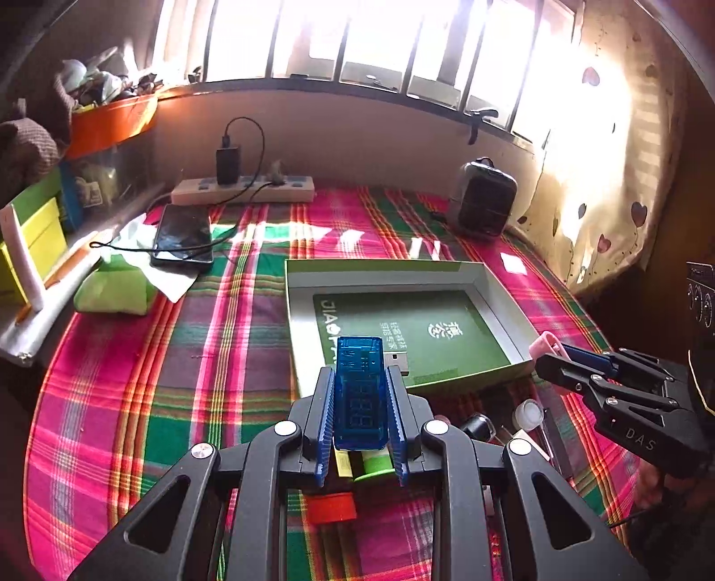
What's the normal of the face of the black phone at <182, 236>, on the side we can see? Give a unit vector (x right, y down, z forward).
x=0.45, y=-0.78, z=-0.44
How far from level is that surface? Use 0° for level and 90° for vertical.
19 degrees
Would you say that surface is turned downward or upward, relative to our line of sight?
Upward
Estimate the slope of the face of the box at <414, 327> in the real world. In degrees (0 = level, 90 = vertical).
1 degree
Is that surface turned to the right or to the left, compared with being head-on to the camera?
To the right
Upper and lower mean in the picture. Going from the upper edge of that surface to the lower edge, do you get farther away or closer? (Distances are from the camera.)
Closer
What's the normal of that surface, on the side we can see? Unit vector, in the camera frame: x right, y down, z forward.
x=0.18, y=-0.74, z=-0.65
